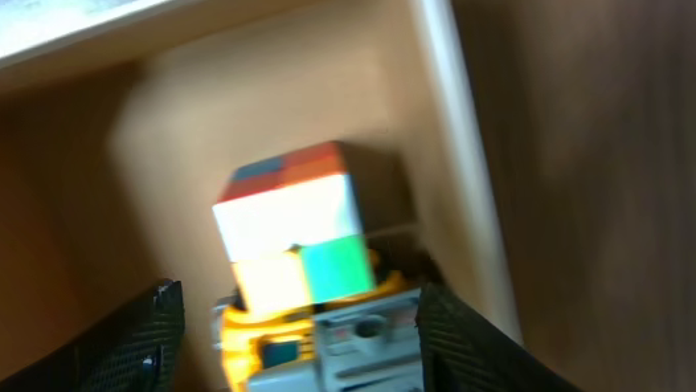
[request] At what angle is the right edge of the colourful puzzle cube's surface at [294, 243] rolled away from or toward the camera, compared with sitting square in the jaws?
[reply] 2 degrees toward
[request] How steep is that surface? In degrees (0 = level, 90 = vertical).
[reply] 3 degrees
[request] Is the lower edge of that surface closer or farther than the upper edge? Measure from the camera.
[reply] farther
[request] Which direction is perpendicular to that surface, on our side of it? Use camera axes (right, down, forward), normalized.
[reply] (0.08, 0.27, -0.96)
